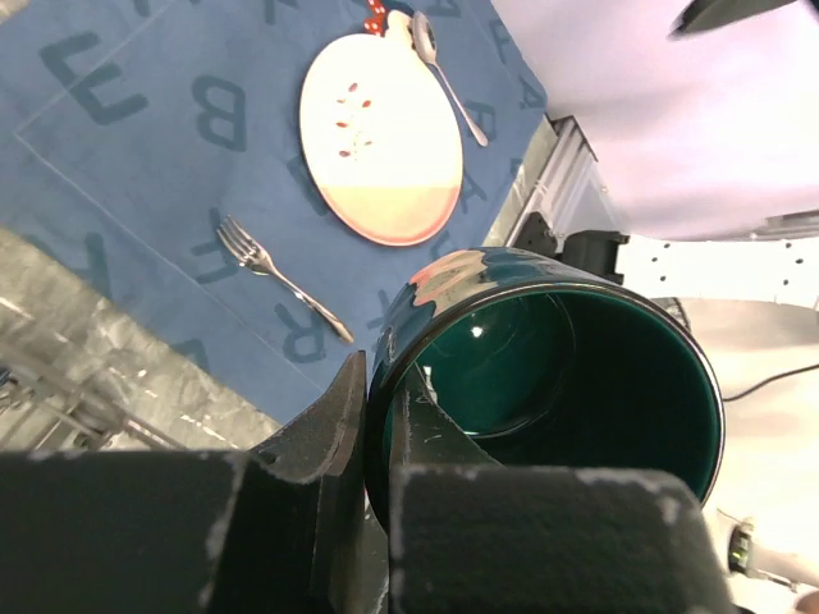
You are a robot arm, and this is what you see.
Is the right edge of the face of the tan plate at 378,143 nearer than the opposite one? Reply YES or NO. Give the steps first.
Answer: Normal (right, down, forward): [0.66, -0.01, -0.75]
Result: NO
